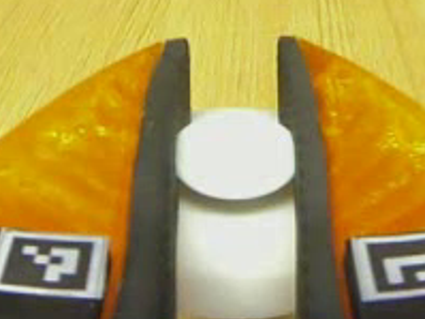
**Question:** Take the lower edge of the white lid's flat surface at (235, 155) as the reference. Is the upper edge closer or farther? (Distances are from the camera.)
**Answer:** farther

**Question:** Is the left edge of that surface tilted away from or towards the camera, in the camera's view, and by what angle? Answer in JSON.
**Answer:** {"direction": "away", "degrees": 5}

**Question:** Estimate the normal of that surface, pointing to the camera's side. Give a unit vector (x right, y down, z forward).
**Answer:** x=-0.09, y=-0.61, z=-0.78

